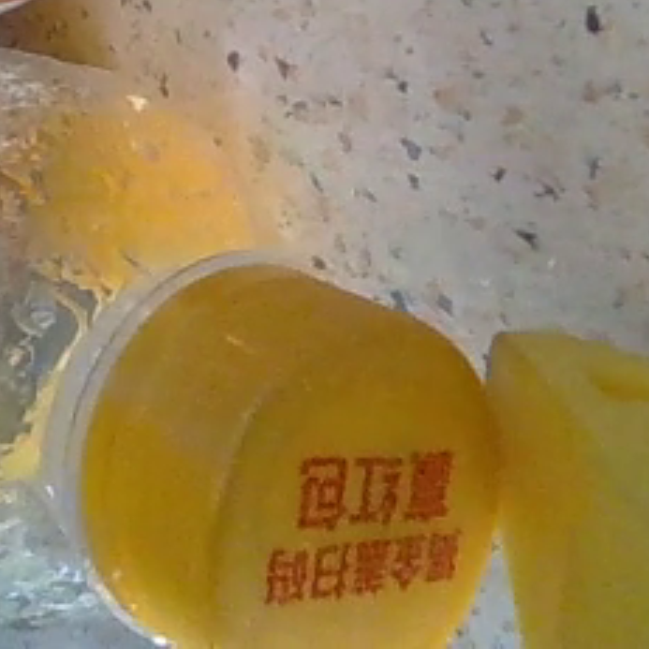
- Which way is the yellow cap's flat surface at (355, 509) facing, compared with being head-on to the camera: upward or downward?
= down
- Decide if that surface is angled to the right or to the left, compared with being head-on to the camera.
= right
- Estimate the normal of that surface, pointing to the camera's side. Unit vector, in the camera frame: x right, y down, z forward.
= x=0.57, y=0.30, z=-0.77
